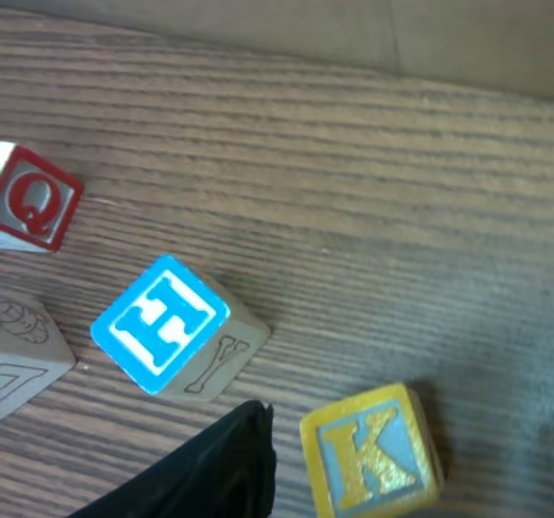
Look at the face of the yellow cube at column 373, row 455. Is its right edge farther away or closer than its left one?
closer
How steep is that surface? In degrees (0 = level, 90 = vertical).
2°
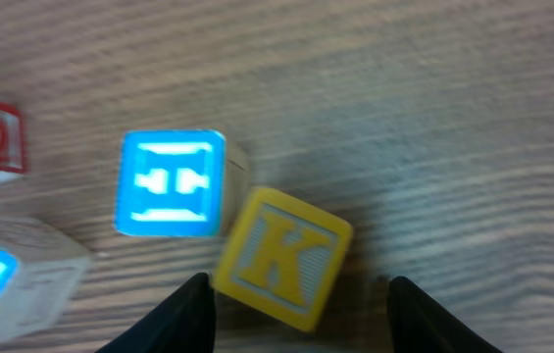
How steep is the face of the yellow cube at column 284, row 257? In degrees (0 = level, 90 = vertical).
1°
